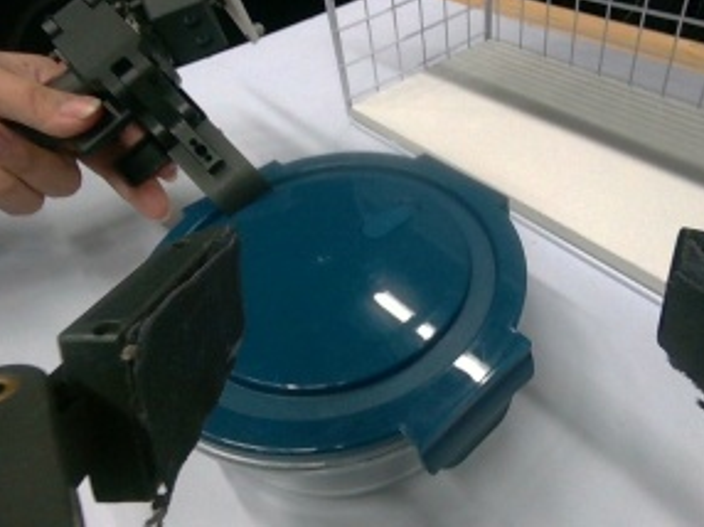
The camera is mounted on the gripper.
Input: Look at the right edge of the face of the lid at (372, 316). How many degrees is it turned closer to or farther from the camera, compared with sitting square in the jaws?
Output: 5 degrees closer
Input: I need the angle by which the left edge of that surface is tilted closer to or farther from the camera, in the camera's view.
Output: 9 degrees farther
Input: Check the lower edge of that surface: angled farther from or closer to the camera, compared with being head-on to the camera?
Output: closer
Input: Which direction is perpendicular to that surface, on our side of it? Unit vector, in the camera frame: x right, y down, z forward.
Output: [-0.15, -0.70, -0.70]
